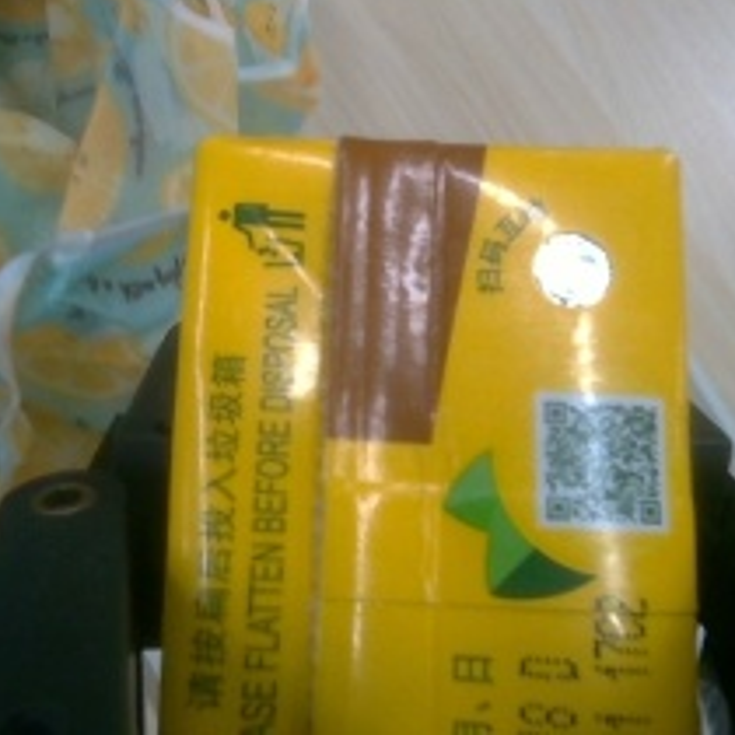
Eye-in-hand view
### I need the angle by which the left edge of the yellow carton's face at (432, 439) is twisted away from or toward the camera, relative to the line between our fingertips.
3 deg away from the camera

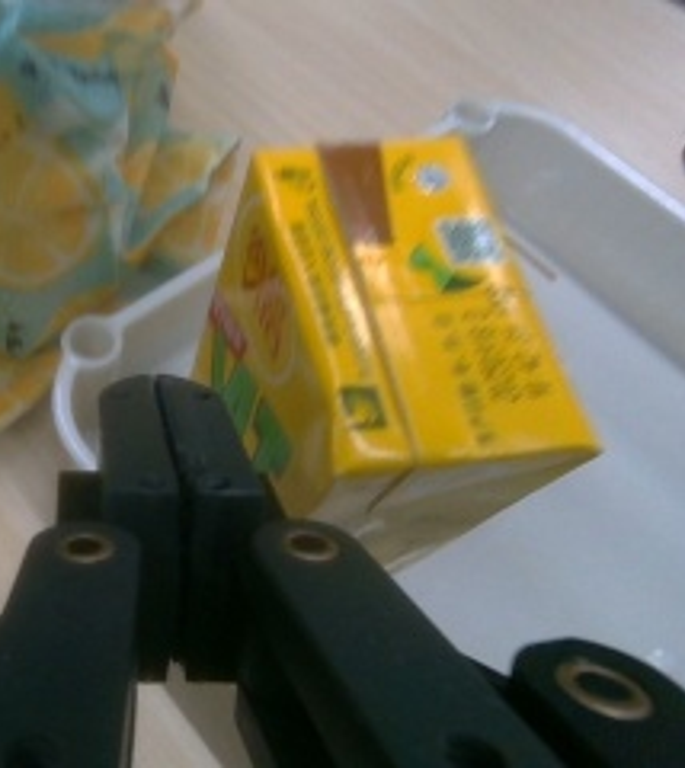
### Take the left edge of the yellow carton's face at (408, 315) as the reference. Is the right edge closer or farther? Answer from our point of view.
Farther

